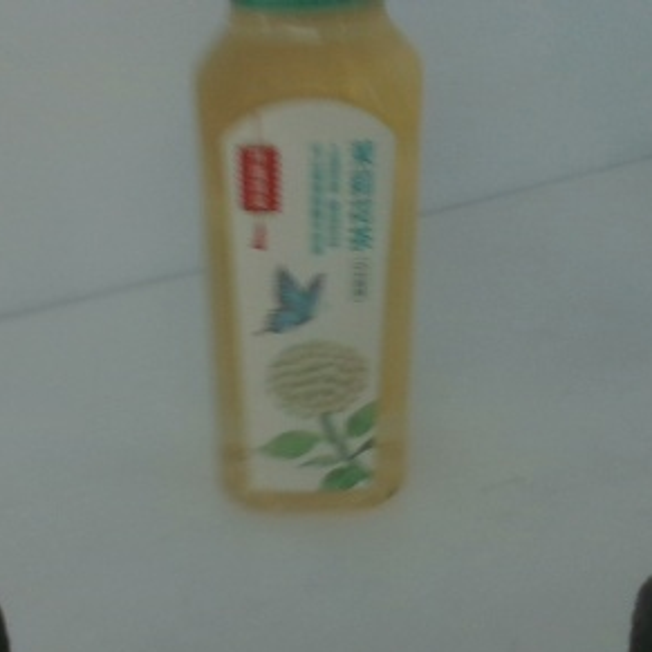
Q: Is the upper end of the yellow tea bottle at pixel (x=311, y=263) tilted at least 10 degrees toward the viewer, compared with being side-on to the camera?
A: Yes.
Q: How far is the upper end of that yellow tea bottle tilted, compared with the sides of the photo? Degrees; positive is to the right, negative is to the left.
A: -1
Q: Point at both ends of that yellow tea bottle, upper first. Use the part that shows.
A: (x=309, y=0) and (x=314, y=507)
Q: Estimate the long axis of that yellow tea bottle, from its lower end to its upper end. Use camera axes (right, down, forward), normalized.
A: [0.00, -0.92, -0.39]
